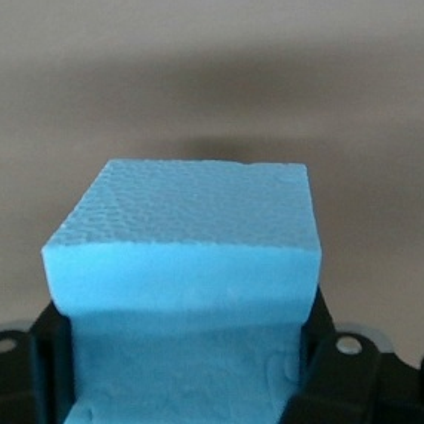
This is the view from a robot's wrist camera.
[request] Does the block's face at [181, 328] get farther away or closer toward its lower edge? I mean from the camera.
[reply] Farther away.
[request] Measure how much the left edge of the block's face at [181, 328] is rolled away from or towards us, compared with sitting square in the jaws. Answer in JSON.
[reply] {"direction": "none", "degrees": 0}
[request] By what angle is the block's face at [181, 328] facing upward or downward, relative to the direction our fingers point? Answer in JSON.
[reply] {"direction": "down", "degrees": 1}
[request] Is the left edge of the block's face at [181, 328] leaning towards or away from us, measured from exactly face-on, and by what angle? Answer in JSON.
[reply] {"direction": "away", "degrees": 6}
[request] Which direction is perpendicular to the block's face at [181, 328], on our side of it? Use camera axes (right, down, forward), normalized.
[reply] x=-0.04, y=0.34, z=-0.94
